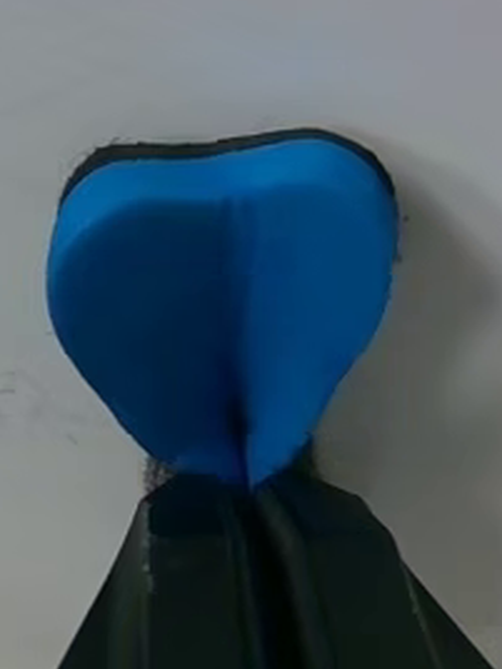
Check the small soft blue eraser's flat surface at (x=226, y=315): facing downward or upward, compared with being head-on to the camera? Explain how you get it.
Normal (right, down, forward): x=0.03, y=0.41, z=-0.91
Result: Down.

